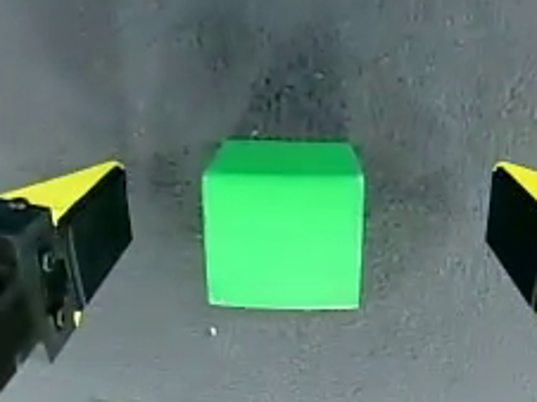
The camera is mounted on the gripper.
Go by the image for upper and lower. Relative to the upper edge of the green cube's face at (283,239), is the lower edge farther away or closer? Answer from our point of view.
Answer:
Farther away
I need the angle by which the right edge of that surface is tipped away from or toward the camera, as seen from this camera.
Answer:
Toward the camera by 3°
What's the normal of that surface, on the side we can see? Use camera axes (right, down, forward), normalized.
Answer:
x=-0.09, y=0.32, z=-0.94
